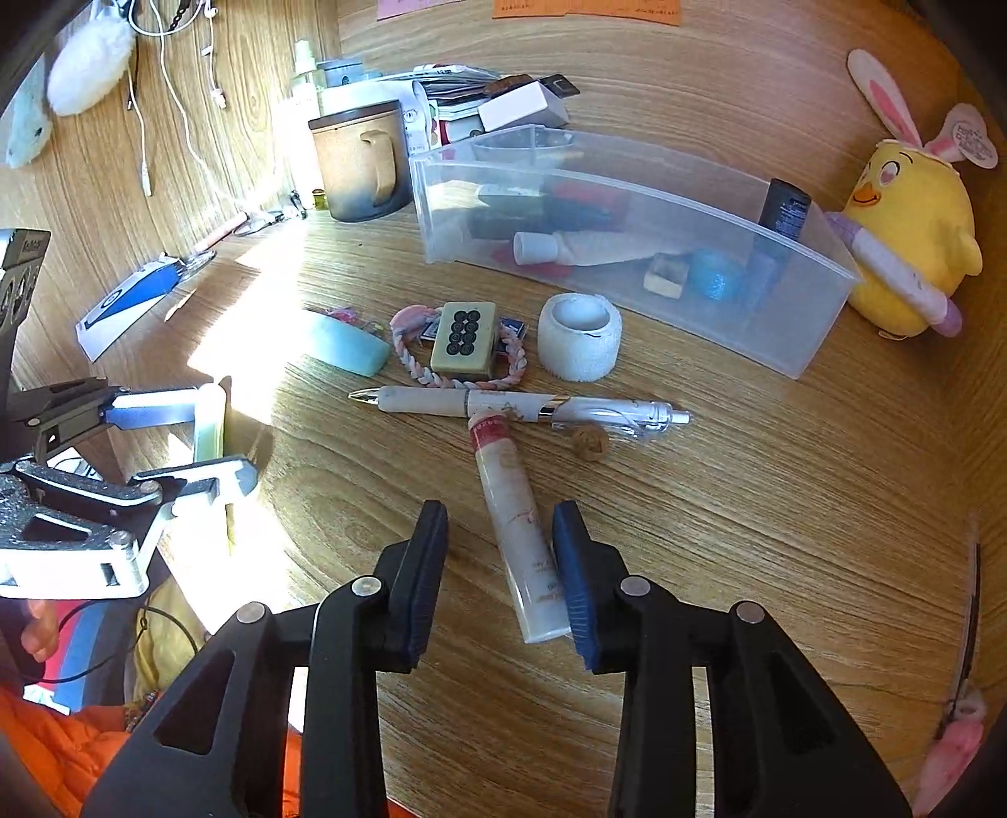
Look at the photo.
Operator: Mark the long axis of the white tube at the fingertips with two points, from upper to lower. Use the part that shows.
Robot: (485, 408) and (548, 640)
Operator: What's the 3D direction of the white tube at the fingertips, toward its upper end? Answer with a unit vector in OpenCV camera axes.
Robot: x=-0.23, y=-0.73, z=0.64
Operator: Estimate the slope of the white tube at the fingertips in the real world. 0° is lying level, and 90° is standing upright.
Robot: 0 degrees
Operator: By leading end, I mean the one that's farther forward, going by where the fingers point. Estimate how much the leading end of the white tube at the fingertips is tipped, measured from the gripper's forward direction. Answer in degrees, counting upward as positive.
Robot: 35
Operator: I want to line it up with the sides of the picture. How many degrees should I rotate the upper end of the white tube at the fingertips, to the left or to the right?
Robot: Turn it 15 degrees to the right
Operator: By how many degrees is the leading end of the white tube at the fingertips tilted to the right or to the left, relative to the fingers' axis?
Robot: 15 degrees to the left
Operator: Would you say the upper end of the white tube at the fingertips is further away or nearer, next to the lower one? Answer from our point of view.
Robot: Further away
